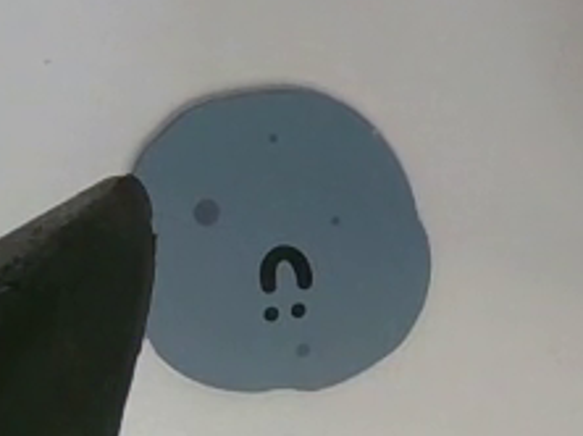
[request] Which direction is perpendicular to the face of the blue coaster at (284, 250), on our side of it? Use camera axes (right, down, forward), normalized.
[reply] (0.22, 0.10, -0.97)
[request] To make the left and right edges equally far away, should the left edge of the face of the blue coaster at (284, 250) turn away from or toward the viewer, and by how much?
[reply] turn it 12 degrees away from the viewer
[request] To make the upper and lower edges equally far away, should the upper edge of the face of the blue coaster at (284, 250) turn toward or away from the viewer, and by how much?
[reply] turn it 8 degrees away from the viewer
